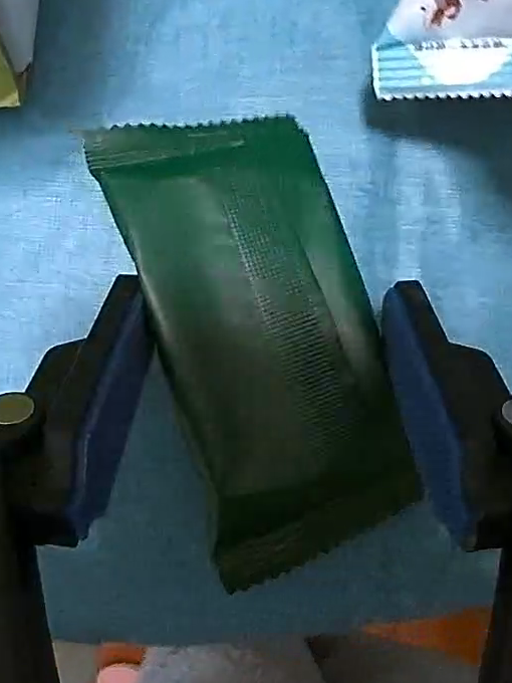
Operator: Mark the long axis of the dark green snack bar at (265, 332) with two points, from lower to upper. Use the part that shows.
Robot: (347, 557) and (189, 101)
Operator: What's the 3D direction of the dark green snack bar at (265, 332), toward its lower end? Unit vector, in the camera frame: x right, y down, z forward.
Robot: [0.32, 0.94, 0.11]
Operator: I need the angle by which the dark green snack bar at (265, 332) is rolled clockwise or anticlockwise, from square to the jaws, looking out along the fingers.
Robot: 21° anticlockwise
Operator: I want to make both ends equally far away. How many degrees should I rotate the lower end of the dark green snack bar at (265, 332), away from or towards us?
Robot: turn it 7° towards us
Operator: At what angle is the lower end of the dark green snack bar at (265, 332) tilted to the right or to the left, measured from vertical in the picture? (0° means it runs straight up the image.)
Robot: 19° to the right
